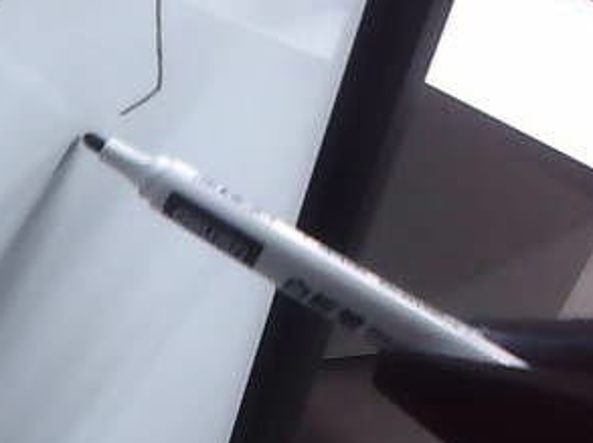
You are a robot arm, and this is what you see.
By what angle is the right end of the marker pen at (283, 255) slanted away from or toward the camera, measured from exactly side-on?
toward the camera by 3°
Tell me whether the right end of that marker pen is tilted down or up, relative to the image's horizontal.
down
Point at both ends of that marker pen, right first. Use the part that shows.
(513, 384) and (81, 141)
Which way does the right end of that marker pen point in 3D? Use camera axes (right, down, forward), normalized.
(0.87, 0.50, -0.06)
